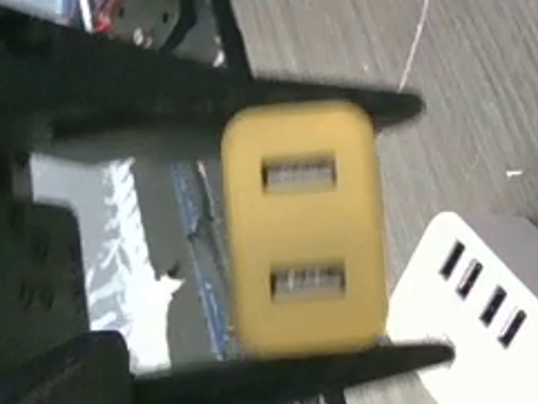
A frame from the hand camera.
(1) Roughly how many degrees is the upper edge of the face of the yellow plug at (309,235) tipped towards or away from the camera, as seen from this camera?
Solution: Away by 3 degrees.
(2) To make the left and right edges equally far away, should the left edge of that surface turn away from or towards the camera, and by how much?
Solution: Turn it towards the camera by 4 degrees.
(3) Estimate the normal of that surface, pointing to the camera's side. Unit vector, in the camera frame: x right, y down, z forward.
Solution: (-0.11, -0.08, -0.99)
